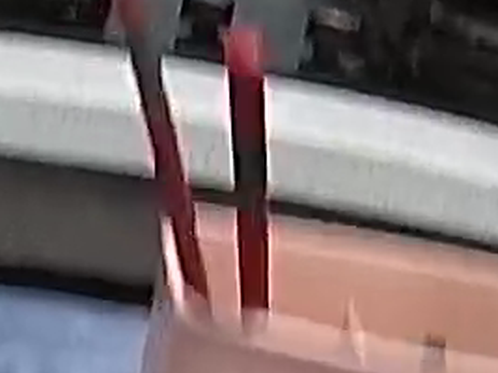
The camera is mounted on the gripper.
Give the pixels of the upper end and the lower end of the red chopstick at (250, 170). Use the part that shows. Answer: (242, 24) and (255, 316)
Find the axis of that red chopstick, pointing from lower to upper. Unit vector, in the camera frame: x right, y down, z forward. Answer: x=-0.02, y=-0.65, z=-0.76
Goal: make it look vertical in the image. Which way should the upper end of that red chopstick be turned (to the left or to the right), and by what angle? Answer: Turn it 2 degrees right.
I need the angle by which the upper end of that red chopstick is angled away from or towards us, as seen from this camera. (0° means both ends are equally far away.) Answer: 49 degrees towards.
